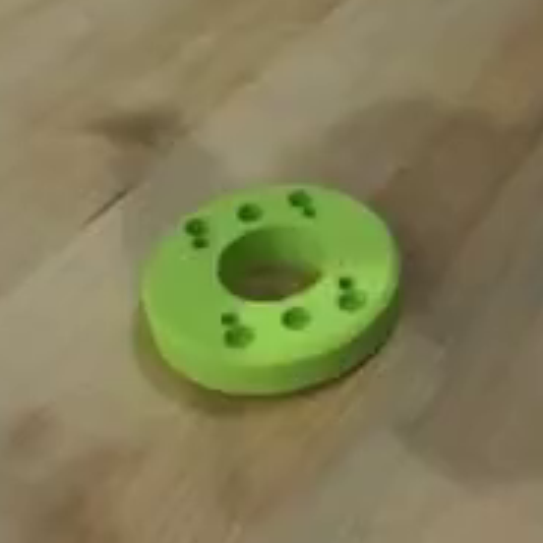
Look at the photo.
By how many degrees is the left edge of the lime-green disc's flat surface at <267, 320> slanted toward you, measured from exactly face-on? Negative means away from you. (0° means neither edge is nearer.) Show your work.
Normal (right, down, forward): (-0.11, -0.70, -0.70)
Result: -9
